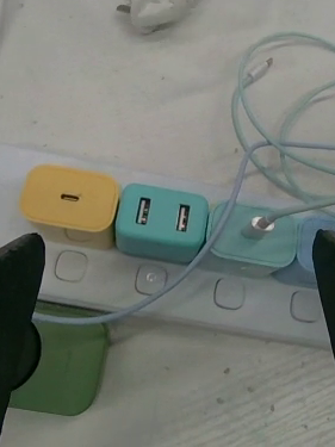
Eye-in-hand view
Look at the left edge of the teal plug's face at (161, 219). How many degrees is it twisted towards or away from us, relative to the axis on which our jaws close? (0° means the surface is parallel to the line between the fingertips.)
4° towards us
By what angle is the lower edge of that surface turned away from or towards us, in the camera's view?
15° towards us
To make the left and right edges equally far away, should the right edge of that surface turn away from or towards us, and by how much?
0°
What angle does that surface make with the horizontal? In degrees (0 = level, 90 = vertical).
4°
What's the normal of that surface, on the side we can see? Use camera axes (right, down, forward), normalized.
(0.01, -0.25, -0.97)
